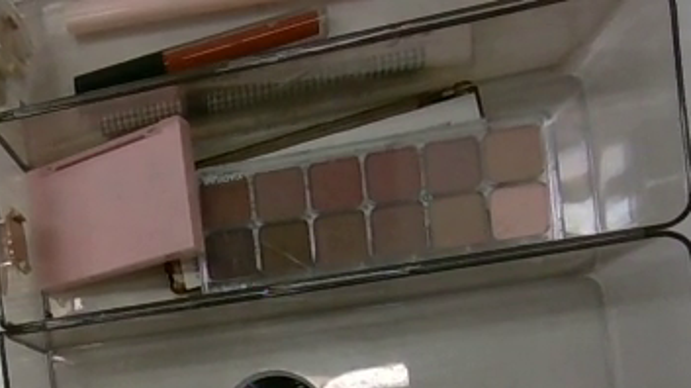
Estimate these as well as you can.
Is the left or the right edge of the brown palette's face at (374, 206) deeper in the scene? the right edge
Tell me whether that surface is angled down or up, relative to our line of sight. up
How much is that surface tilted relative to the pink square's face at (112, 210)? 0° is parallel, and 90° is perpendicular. 19°
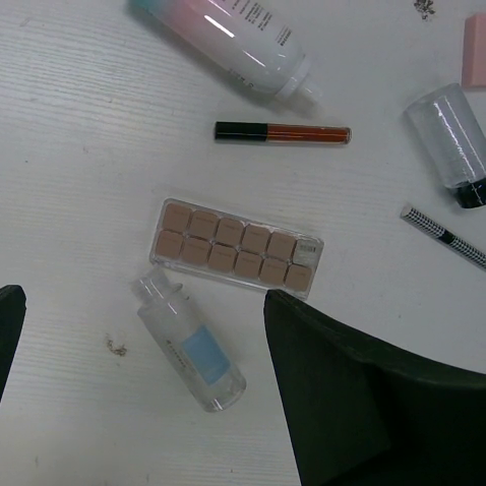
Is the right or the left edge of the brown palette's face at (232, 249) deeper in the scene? the right edge
